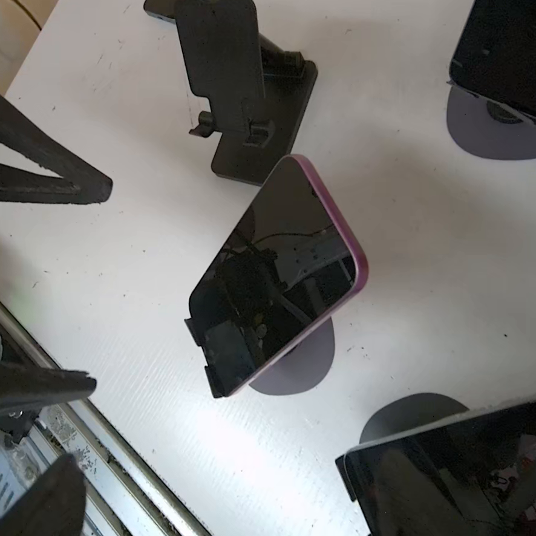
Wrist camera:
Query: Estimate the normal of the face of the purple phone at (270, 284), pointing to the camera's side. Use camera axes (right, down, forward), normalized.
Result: x=-0.73, y=0.17, z=-0.66
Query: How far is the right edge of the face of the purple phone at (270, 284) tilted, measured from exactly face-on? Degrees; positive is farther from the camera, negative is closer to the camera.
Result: -48
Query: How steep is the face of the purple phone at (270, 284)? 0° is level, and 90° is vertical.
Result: 36°
